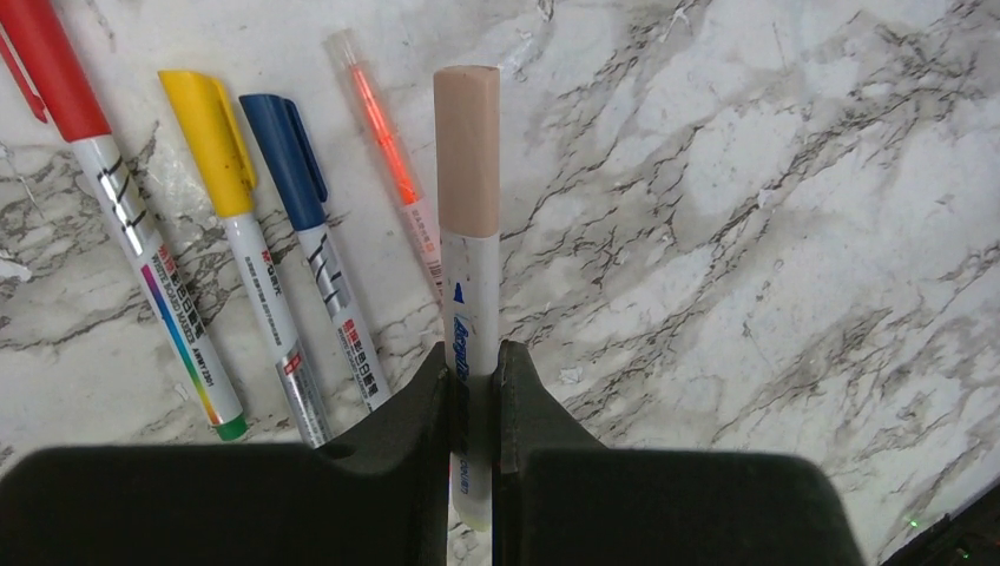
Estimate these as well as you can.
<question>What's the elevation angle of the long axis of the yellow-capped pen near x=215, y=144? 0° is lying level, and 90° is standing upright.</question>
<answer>1°</answer>
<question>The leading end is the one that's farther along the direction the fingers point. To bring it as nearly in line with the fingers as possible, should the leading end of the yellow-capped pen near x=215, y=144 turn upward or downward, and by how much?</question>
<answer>turn it 62° down</answer>
